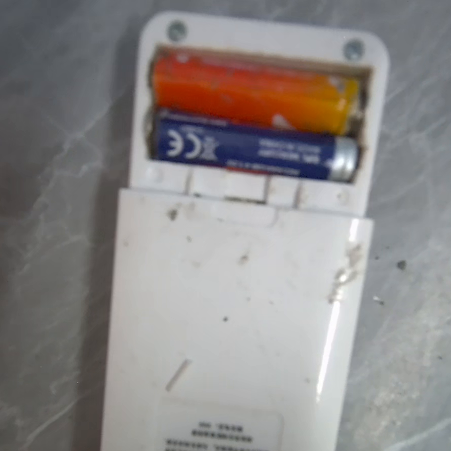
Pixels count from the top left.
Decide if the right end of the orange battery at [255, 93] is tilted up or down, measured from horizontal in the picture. Down
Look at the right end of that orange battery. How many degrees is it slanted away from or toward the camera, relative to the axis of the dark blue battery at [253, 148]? Toward by 1°
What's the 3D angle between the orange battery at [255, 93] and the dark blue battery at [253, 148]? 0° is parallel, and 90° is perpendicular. 2°
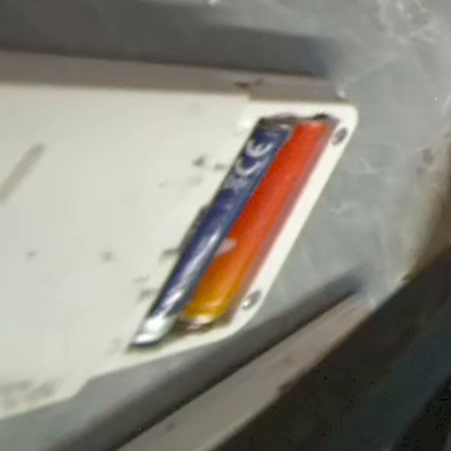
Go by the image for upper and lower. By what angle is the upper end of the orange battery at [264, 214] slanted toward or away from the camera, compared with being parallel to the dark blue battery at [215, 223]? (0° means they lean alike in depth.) Away by 5°
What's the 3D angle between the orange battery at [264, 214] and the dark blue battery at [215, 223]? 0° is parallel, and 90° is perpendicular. 5°
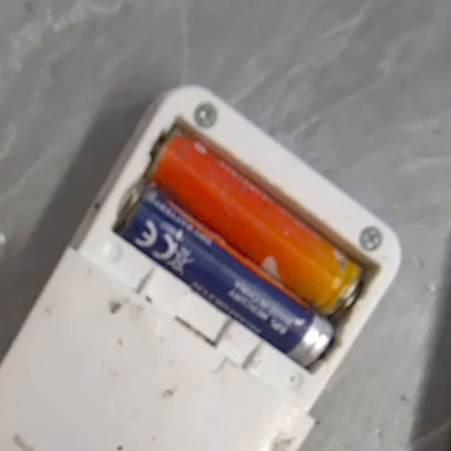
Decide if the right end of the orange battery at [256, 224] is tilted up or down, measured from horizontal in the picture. Down
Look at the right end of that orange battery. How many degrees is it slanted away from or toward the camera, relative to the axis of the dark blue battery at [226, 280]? Toward by 4°
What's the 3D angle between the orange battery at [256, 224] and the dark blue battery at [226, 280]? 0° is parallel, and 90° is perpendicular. 4°
